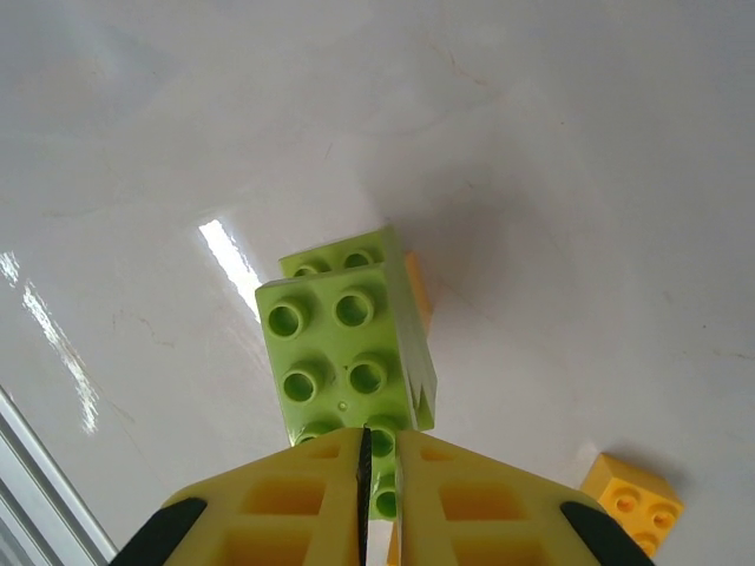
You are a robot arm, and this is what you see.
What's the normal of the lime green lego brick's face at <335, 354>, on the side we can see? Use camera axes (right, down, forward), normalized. x=-0.14, y=0.08, z=-0.99
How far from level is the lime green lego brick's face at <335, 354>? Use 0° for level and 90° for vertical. 7°.
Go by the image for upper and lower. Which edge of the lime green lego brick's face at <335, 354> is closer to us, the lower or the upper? The upper edge.
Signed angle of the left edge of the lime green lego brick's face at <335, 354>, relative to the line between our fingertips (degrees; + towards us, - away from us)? -8
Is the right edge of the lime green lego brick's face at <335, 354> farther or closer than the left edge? Closer.
